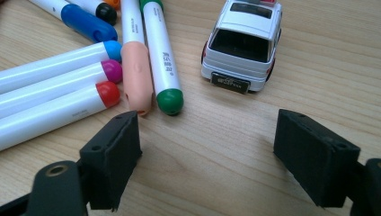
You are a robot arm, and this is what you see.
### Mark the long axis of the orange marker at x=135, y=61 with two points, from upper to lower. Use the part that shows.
x=130, y=0 and x=140, y=115

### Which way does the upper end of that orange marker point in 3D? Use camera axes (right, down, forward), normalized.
[-0.20, -0.87, 0.46]

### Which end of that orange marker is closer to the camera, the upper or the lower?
Lower

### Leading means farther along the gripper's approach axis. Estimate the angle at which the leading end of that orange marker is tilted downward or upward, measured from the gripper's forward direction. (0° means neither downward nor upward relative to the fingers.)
Up by 44°

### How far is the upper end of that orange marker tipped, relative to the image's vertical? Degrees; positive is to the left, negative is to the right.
5

